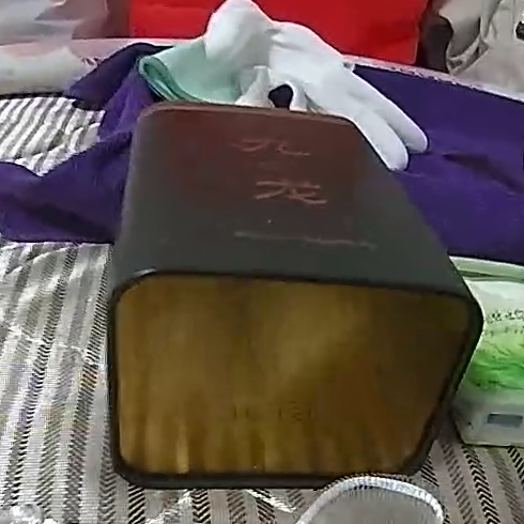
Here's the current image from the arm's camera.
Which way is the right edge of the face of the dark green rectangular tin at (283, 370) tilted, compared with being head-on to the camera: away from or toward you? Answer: Away
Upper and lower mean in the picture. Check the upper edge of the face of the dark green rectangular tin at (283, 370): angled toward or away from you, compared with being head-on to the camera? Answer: Toward
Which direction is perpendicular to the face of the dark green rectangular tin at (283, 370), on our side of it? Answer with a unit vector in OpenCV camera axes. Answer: (0.11, 0.51, -0.85)
